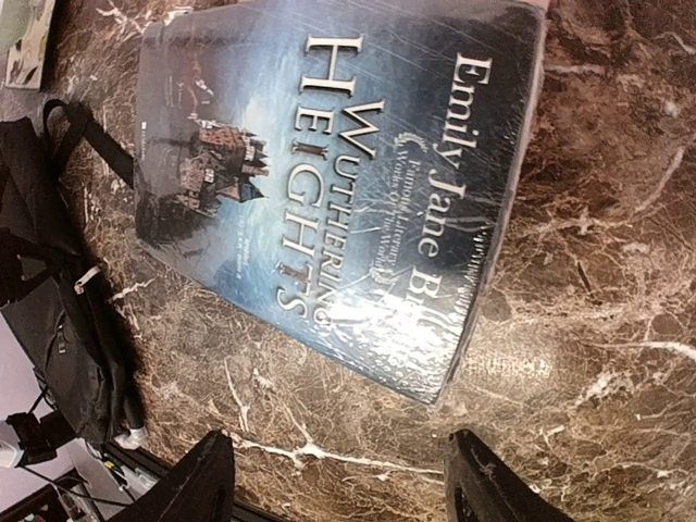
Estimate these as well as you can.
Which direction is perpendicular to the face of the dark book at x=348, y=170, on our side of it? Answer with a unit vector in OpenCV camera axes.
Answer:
x=-0.51, y=0.27, z=-0.82
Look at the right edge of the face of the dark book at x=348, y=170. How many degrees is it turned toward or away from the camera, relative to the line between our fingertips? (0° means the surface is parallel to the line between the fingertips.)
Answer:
toward the camera by 32°
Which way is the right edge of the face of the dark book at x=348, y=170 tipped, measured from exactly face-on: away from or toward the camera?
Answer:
toward the camera
